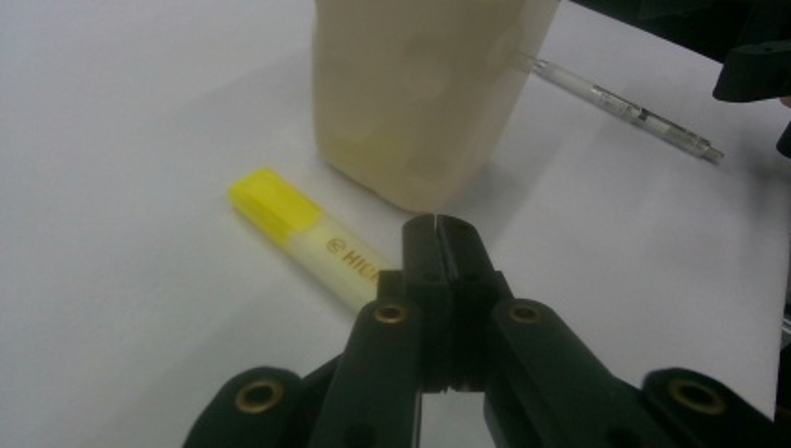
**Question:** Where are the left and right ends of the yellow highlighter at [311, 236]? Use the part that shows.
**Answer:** [240, 176] and [378, 293]

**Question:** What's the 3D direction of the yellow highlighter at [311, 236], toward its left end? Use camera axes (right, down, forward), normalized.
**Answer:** x=-0.75, y=-0.57, z=0.33

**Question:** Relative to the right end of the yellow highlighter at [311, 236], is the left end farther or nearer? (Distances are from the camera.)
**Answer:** farther

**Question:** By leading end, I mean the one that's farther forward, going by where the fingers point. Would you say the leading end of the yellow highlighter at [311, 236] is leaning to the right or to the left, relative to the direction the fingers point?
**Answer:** left

